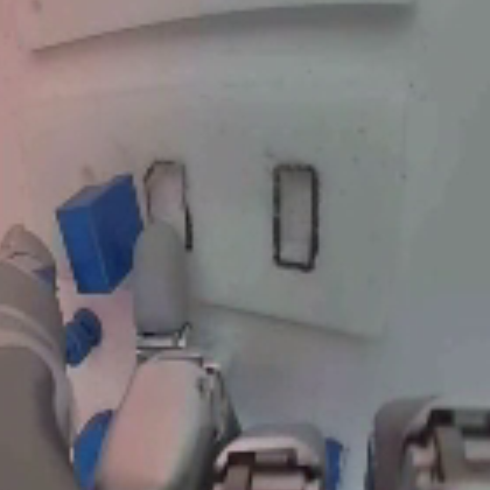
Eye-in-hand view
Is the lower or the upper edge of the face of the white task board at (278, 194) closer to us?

Upper.

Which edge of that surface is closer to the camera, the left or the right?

Right.

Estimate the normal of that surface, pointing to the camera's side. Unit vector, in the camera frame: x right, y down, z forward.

[-0.29, 0.38, -0.88]

